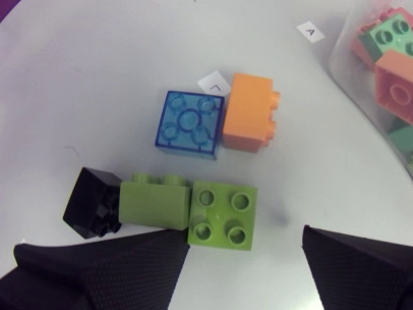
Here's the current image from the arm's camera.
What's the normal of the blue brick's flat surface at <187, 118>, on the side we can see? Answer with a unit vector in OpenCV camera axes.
[-0.09, -0.16, -0.98]
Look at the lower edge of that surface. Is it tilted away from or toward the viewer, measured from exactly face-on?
Toward.
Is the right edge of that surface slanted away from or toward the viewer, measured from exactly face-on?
Toward.
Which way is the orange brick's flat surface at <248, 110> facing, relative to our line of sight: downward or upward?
Up.
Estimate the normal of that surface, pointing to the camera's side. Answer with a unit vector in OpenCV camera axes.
[-0.09, -0.16, -0.98]
